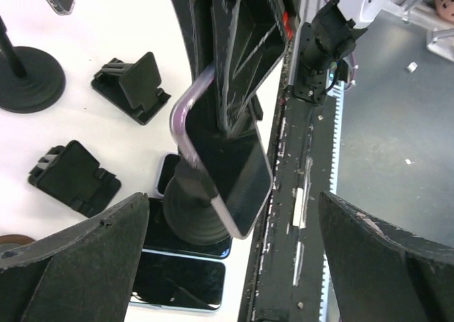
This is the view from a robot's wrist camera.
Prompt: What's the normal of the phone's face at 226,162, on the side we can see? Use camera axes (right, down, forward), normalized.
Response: [0.84, 0.13, -0.53]

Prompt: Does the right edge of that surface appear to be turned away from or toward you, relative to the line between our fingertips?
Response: Away.

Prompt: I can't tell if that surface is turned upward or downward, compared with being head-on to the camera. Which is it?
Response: Down.

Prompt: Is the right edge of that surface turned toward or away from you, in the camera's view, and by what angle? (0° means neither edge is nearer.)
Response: 57° away.

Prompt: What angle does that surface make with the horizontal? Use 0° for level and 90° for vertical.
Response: 49°.

